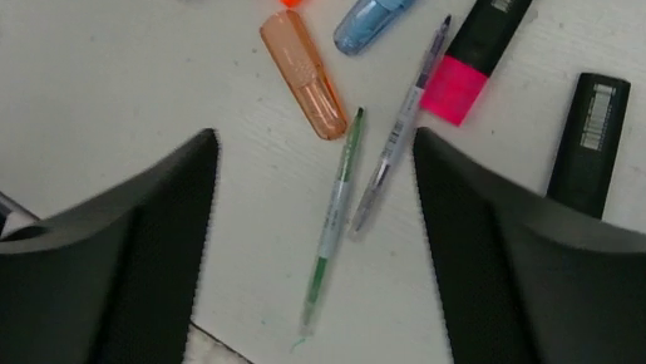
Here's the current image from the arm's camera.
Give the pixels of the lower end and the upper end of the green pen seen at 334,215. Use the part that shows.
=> 303,335 and 362,108
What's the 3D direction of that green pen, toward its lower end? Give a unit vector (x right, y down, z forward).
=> x=-0.24, y=0.93, z=0.28
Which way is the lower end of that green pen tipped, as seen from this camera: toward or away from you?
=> away
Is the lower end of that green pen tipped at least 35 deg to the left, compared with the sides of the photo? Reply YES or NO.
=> NO
